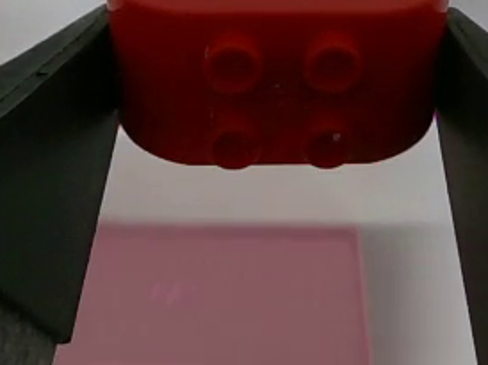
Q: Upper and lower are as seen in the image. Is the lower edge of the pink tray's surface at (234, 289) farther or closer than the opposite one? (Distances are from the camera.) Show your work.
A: Normal (right, down, forward): x=-0.04, y=-0.86, z=-0.50
Result: Closer.
